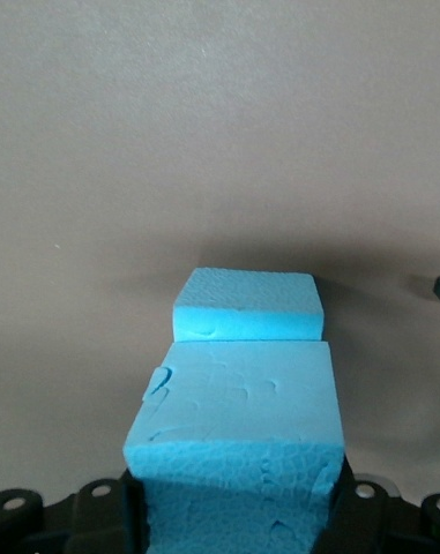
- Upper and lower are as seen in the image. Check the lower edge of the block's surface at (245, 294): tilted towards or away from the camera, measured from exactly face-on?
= towards
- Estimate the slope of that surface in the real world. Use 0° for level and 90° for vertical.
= 90 deg
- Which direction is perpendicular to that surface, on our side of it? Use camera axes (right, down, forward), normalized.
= [0.03, -0.96, -0.28]
